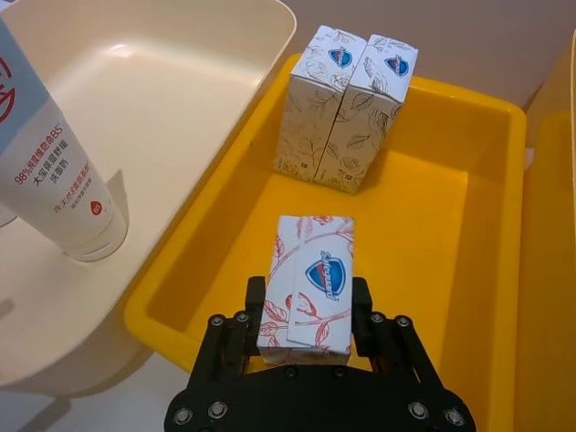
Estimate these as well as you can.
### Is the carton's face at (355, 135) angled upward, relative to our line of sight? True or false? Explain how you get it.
Normal (right, down, forward): (-0.33, 0.78, -0.53)
Result: False

